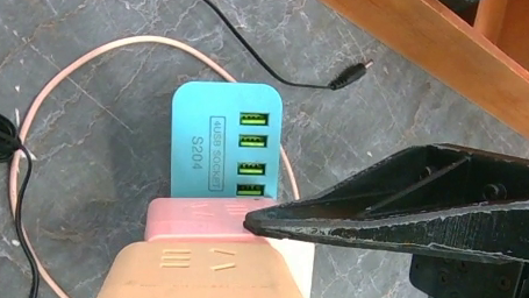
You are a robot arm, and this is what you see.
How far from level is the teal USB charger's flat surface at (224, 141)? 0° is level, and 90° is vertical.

28 degrees

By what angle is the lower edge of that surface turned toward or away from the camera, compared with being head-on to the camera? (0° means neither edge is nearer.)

Away by 5 degrees

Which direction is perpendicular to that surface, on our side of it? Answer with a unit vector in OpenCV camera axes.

[0.15, 0.10, -0.98]

